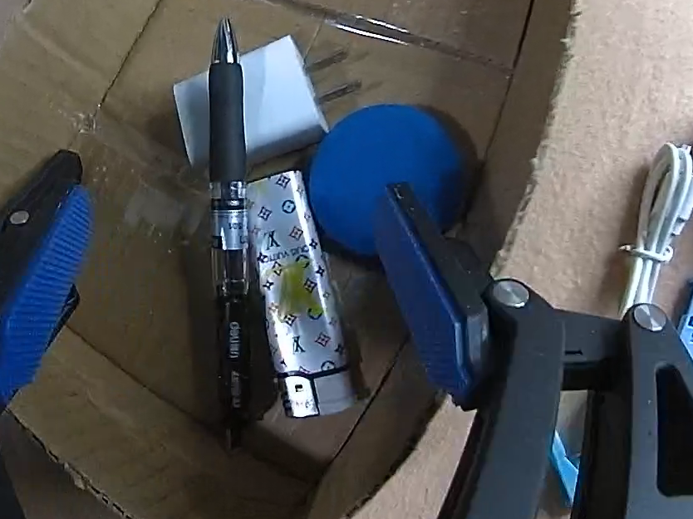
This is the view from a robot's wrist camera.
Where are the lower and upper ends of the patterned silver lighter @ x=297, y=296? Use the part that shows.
x=319, y=416 and x=274, y=173
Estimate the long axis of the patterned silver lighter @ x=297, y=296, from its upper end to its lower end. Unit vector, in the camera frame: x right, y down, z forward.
x=0.21, y=0.98, z=-0.04
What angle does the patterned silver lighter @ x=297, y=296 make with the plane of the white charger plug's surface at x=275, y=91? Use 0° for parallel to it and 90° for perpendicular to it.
3°
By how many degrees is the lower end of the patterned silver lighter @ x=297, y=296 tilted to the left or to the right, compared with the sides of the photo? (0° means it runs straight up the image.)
11° right
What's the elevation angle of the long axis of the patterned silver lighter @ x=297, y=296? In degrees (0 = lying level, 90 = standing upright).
2°
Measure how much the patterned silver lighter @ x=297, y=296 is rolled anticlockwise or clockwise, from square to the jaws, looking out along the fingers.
12° anticlockwise
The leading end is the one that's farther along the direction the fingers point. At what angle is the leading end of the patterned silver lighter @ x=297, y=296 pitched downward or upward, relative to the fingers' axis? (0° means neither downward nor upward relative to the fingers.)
48° up
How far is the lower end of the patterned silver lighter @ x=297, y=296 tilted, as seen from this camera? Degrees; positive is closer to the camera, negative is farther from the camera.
0
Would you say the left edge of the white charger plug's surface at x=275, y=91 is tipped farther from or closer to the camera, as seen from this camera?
farther
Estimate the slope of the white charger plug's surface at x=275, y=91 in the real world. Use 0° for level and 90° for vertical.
1°
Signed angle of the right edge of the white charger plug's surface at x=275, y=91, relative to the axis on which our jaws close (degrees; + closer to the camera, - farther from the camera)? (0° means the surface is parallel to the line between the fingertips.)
21
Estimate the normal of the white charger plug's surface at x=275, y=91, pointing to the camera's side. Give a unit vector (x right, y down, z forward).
x=-0.14, y=-0.06, z=-0.99
